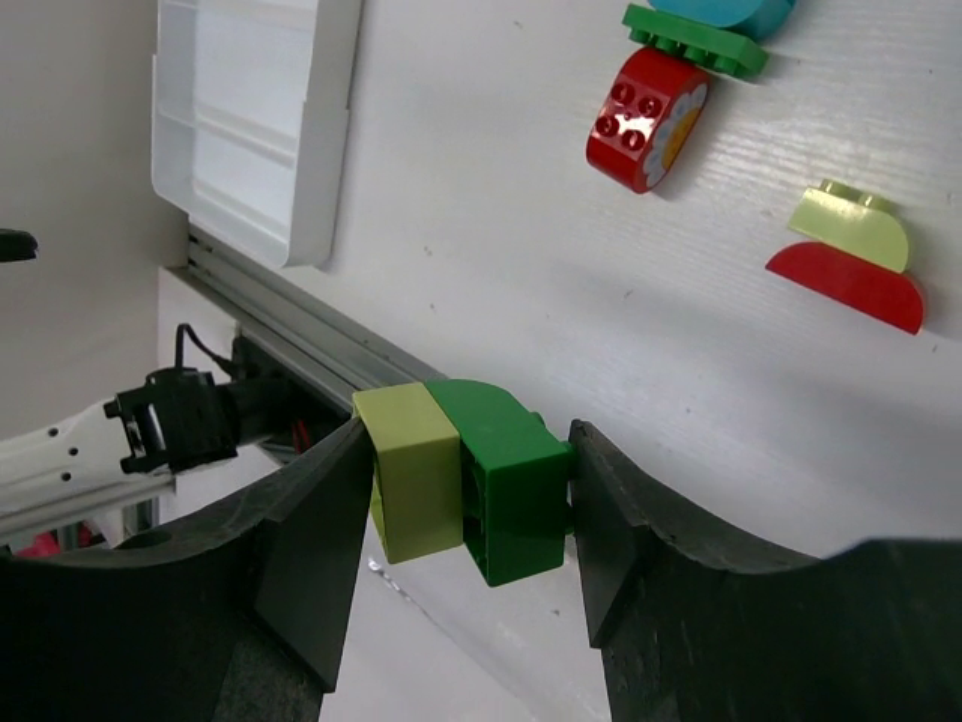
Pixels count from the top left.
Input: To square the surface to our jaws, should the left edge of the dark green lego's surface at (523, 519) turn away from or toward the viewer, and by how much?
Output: Turn it 19° away from the viewer
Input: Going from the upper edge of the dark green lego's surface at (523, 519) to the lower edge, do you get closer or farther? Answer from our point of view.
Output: Farther
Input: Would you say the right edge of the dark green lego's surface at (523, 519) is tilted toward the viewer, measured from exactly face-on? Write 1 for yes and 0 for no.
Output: 0
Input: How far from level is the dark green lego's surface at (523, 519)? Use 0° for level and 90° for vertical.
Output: 59°
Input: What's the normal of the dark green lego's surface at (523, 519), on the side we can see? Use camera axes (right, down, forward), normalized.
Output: [0.30, 0.40, -0.87]
